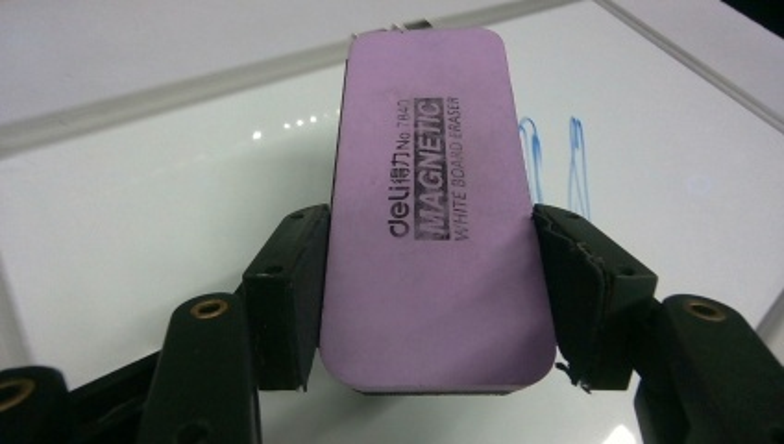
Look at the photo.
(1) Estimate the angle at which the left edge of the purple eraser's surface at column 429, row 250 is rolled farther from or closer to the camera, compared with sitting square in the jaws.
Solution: 1 degree closer to the camera
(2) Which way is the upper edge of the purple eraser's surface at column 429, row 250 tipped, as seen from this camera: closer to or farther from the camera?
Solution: farther from the camera
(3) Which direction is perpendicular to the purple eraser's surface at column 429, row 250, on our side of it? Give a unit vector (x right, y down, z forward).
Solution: [0.01, -0.41, -0.91]
